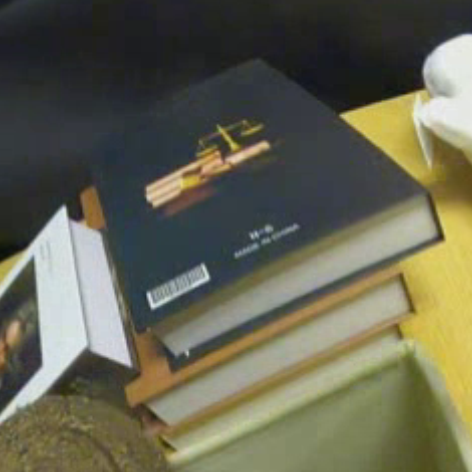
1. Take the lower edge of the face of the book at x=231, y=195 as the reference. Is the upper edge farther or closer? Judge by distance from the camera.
farther
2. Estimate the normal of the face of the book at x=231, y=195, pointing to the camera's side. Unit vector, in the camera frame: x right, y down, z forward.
(-0.42, -0.70, -0.58)
